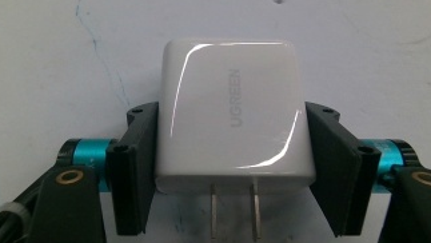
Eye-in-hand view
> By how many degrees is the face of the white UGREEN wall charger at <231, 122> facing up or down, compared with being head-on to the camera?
up by 24 degrees
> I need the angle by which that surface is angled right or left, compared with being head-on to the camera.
right by 6 degrees
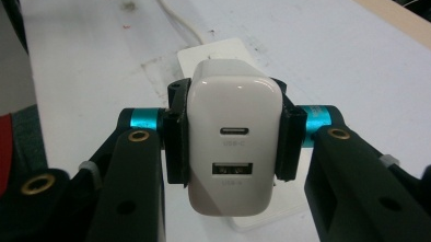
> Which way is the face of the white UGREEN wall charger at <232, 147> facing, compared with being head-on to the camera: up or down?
down
